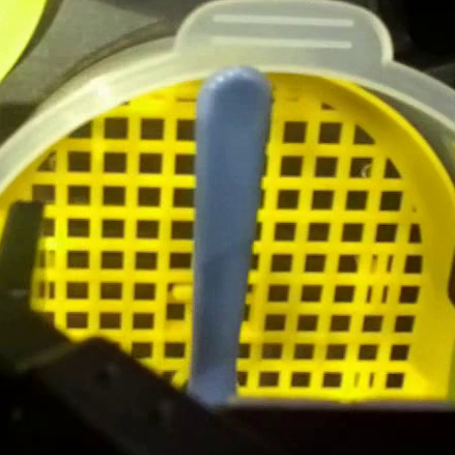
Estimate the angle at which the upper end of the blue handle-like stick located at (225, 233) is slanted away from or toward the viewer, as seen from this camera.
toward the viewer by 44 deg
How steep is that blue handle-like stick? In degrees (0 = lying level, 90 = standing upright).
18 deg
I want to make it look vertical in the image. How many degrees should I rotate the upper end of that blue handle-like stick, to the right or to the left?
turn it to the left by 5 deg
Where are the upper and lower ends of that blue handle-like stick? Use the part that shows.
(240, 66) and (209, 406)
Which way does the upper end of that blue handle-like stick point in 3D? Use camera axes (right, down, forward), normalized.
(0.07, -0.76, -0.65)
